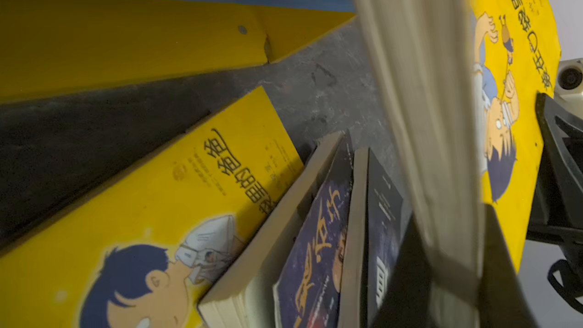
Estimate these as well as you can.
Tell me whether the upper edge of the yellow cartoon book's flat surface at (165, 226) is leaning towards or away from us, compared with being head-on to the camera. Away
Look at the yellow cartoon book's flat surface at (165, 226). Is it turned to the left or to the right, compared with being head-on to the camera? Right
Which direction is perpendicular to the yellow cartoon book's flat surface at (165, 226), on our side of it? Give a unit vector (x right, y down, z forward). x=0.79, y=-0.25, z=-0.56
